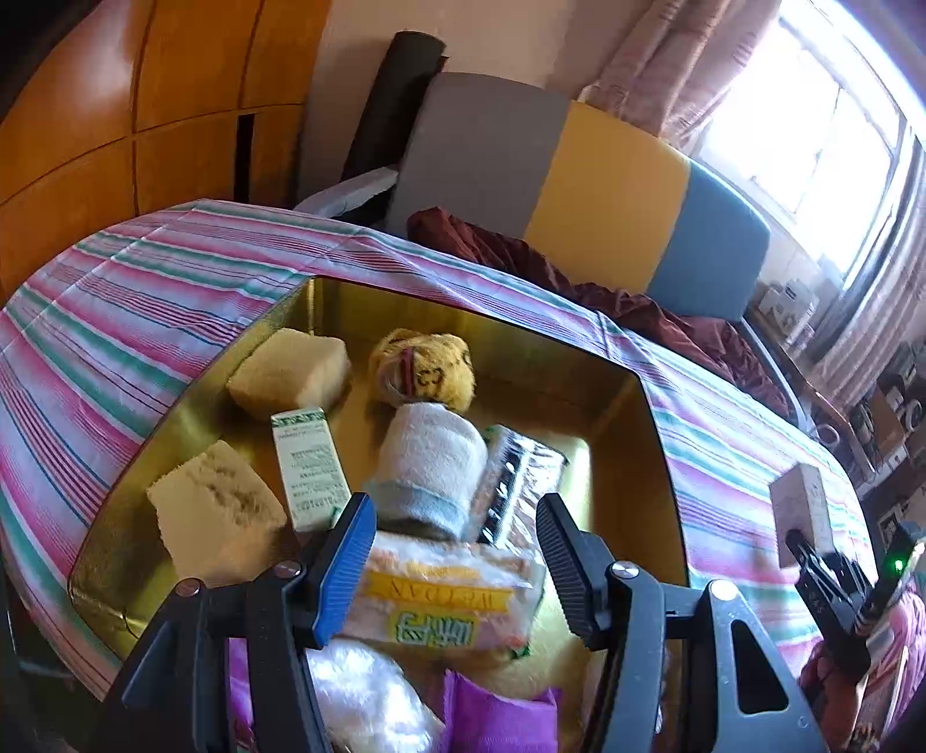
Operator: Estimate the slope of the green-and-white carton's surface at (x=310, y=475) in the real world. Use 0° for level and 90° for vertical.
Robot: 2 degrees.
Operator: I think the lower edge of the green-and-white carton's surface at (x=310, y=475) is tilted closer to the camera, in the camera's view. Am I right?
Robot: Yep.
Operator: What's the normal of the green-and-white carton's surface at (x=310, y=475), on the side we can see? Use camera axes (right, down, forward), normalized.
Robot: x=0.27, y=-0.74, z=-0.62
